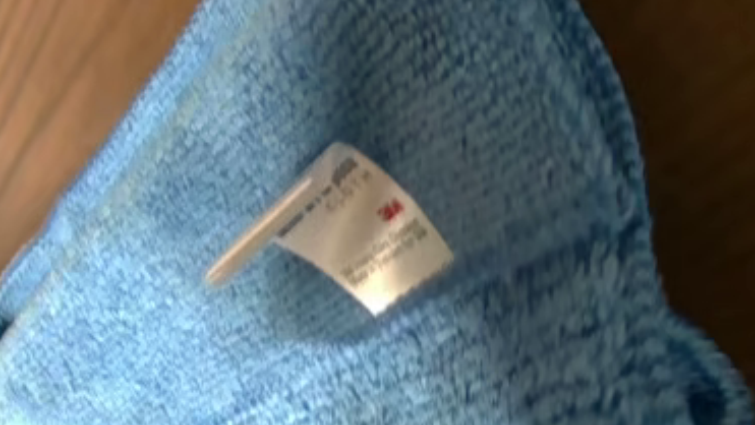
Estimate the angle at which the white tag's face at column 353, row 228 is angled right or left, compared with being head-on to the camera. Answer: left by 36°
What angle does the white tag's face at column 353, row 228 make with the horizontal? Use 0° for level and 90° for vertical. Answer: 6°
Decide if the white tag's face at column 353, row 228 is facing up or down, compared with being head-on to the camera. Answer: down
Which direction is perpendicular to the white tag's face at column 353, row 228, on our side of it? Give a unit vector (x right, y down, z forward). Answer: (-0.54, 0.22, -0.81)
